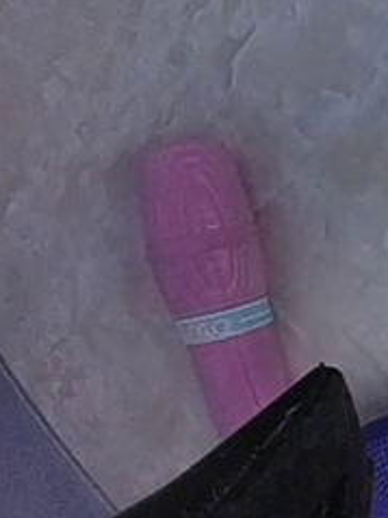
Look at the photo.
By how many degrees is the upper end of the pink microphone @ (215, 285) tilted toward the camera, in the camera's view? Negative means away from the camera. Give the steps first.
Ends: upper (179, 142); lower (262, 425)
Axis, lower to upper (right, down, forward): [-0.25, -0.97, -0.05]
Result: 5
